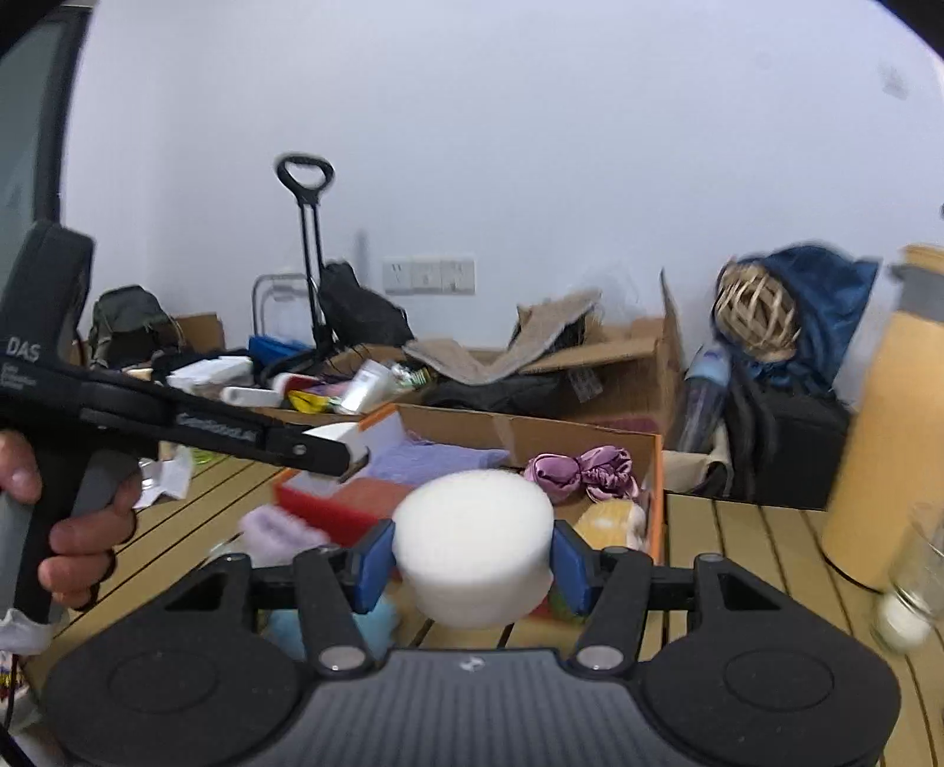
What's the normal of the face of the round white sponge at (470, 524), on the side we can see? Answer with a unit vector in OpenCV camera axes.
[-0.08, -0.86, -0.50]
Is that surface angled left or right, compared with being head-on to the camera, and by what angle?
6° left
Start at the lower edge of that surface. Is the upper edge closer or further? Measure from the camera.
further
